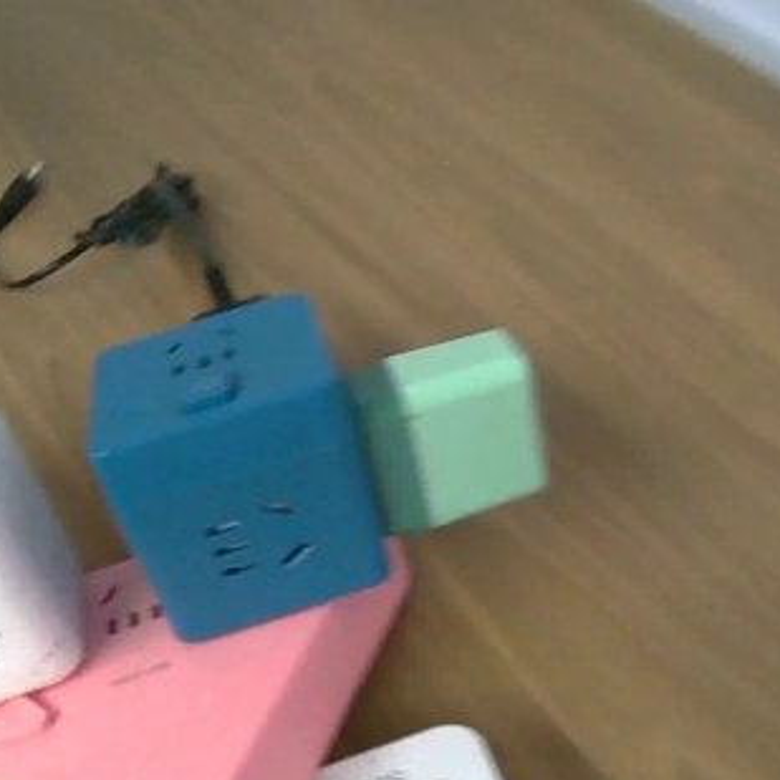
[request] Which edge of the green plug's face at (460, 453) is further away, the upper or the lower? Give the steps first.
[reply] Normal (right, down, forward): x=0.19, y=0.38, z=-0.91
Result: Lower
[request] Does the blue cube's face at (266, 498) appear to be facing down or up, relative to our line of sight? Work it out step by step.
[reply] Normal (right, down, forward): x=0.19, y=0.41, z=-0.89
Result: Down
